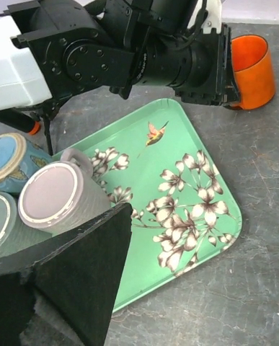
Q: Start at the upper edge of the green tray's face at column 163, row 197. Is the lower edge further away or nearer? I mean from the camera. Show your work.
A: Normal (right, down, forward): (-0.43, -0.45, -0.78)
Result: nearer
